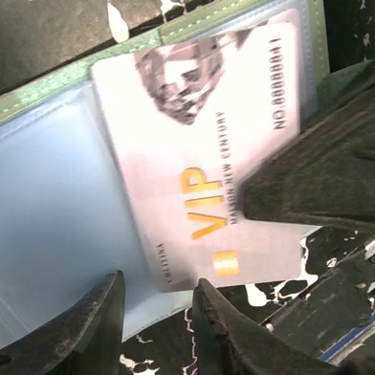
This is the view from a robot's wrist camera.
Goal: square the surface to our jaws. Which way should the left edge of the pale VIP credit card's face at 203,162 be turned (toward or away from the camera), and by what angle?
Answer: 0 deg
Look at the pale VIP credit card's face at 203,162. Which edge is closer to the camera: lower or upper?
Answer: upper
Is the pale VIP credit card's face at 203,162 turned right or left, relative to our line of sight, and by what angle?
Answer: right by 5 deg
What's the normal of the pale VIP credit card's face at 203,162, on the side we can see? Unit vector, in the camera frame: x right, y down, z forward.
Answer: x=0.05, y=0.48, z=-0.88
